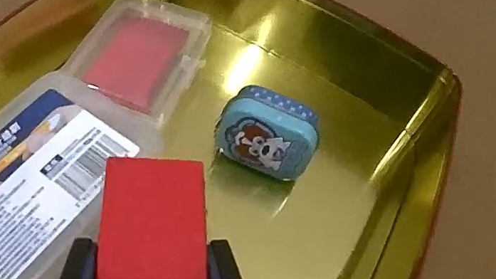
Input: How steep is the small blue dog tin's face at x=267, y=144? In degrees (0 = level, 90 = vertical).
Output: 76°
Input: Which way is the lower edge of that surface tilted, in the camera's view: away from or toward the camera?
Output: Away
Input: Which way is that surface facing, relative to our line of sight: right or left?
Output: Left
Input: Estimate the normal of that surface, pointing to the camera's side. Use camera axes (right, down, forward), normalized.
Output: x=-0.25, y=0.60, z=-0.76
